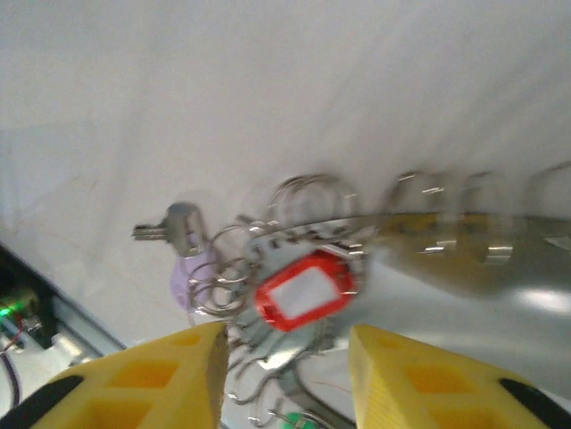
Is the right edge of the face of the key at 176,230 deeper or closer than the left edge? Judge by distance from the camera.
closer
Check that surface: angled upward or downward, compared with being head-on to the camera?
down
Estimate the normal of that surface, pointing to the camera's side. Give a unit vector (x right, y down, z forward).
x=-0.50, y=0.32, z=-0.80
